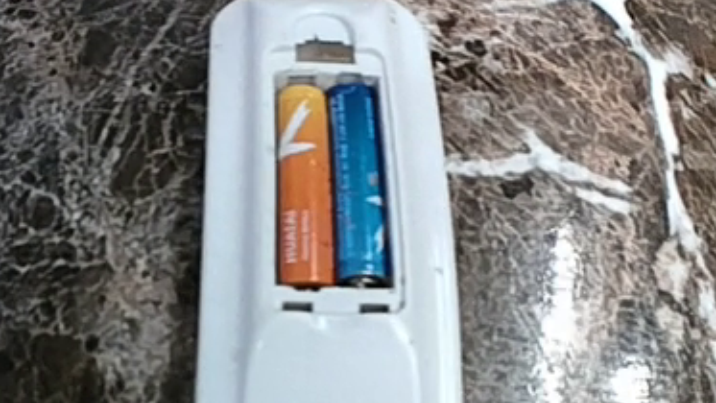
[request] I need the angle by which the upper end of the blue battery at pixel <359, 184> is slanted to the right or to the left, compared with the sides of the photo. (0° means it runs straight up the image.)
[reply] 3 degrees to the left
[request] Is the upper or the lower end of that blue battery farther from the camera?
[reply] The upper end
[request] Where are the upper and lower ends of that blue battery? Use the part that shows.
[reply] <353, 82> and <363, 285>
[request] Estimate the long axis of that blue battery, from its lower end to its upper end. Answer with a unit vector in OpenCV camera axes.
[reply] (-0.03, -0.91, 0.41)
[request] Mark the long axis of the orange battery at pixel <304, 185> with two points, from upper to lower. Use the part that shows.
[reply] <301, 83> and <306, 286>
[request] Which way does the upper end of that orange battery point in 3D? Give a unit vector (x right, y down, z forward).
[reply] (-0.04, -0.91, 0.42)
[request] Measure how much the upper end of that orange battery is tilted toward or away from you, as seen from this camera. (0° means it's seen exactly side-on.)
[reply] 27 degrees away from me
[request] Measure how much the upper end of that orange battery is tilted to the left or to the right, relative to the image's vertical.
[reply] 1 degree to the left
